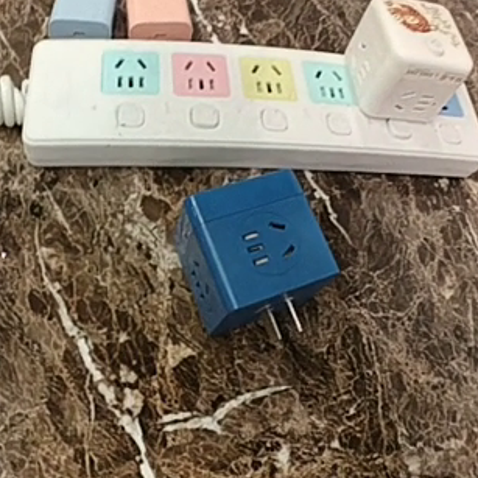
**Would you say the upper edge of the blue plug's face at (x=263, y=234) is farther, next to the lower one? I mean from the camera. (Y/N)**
Y

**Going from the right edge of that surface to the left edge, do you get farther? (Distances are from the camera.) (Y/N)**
N

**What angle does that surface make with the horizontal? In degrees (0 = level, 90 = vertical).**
1 degree.

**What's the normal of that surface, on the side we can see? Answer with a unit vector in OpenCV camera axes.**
[0.21, -0.36, -0.91]

